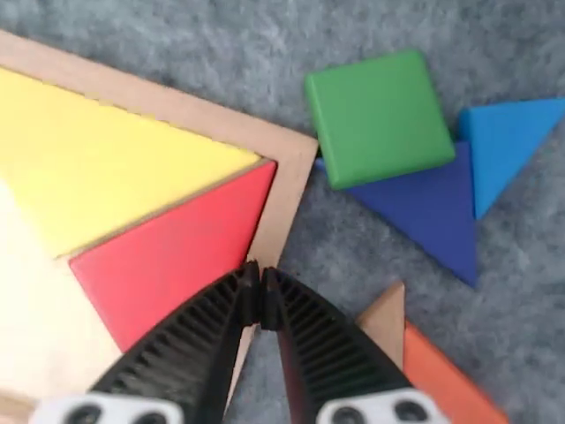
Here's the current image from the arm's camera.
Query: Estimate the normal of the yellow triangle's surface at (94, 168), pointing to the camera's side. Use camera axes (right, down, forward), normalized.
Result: [0.05, 0.11, -0.99]
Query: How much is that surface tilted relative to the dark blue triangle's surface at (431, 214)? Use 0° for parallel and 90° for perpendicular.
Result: 2°
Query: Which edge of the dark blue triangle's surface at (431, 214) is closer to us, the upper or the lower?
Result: upper
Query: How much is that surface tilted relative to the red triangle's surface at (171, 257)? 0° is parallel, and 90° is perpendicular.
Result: 2°
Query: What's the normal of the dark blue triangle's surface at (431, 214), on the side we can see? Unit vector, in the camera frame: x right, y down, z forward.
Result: [0.03, 0.13, -0.99]
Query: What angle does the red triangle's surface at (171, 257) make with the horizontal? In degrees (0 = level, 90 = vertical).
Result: 1°
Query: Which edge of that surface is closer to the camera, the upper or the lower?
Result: upper
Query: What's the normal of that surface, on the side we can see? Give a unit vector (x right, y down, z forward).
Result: [0.06, 0.14, -0.99]
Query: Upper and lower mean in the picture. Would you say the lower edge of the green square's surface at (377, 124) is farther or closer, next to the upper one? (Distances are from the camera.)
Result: closer
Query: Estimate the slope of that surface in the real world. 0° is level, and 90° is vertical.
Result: 17°
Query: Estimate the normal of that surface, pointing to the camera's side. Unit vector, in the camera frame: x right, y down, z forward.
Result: [-0.02, -0.15, -0.99]
